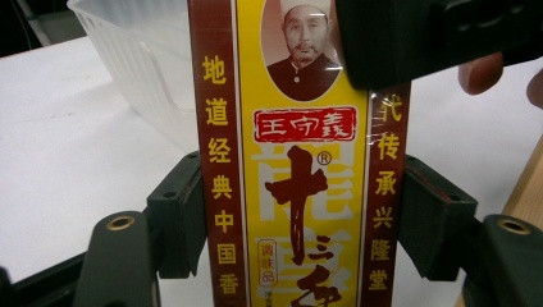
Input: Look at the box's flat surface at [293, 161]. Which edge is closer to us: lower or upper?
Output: Upper
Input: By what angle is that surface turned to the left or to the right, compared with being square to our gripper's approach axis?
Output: 0°
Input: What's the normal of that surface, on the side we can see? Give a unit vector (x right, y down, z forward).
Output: [0.01, 0.23, -0.97]
